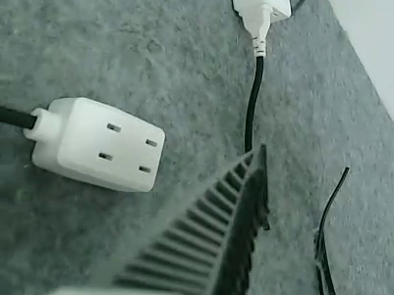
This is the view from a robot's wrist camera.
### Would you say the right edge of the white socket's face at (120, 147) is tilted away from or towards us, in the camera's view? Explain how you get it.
Normal (right, down, forward): [0.78, -0.07, -0.62]
Result: away

